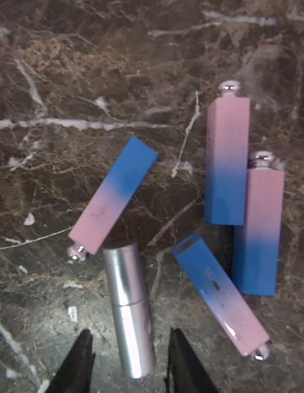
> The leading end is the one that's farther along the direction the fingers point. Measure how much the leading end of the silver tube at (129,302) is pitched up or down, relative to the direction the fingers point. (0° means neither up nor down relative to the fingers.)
65° up
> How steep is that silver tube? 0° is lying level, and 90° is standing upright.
0°
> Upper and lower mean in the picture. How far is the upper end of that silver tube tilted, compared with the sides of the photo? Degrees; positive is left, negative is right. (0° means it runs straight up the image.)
9
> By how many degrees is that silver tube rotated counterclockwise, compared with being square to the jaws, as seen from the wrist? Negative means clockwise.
11
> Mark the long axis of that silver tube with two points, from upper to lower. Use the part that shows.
(119,240) and (141,377)
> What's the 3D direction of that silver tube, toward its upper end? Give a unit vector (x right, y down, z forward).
x=-0.16, y=-0.99, z=-0.04
